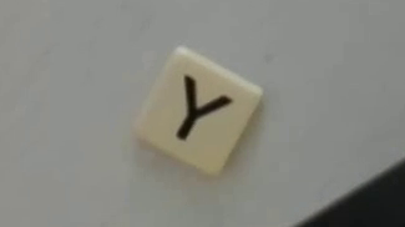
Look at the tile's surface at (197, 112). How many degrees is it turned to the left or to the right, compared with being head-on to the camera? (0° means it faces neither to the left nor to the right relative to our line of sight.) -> 13 degrees to the left.
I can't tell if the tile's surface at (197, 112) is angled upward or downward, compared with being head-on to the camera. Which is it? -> Downward.
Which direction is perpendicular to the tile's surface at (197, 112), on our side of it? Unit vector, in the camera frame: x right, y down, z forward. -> (-0.21, 0.22, -0.95)
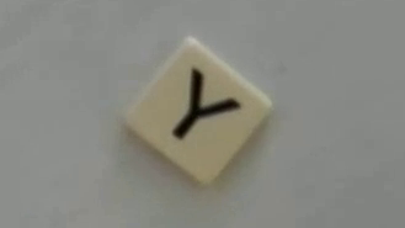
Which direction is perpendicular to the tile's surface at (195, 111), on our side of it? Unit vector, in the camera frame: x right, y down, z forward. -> (-0.03, 0.09, -1.00)
